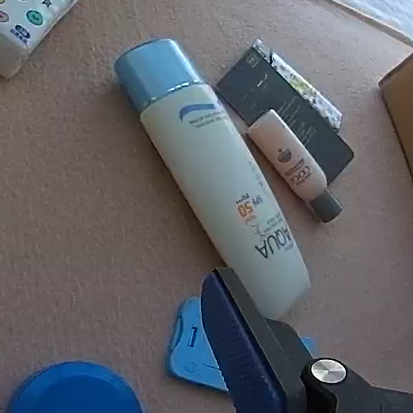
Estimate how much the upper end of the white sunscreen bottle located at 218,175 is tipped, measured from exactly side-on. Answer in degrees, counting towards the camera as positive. -3
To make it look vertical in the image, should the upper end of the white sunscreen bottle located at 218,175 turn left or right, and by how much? turn it 30° right
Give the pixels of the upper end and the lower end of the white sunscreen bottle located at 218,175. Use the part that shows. 137,44 and 293,310
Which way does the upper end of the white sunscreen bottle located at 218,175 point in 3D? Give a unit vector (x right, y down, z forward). (-0.50, -0.86, 0.00)
